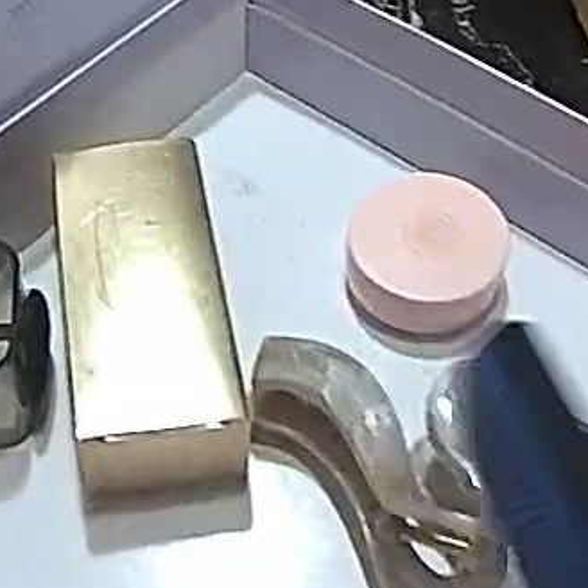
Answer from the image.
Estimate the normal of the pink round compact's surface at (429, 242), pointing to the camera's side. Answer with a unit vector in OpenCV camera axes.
(0.00, -0.55, -0.83)
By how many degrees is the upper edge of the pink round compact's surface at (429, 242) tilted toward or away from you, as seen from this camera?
away from me by 36°
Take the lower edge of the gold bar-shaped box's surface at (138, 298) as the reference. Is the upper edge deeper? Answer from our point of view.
yes
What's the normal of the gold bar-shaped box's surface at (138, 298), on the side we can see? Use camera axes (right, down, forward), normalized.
(0.06, -0.57, -0.82)
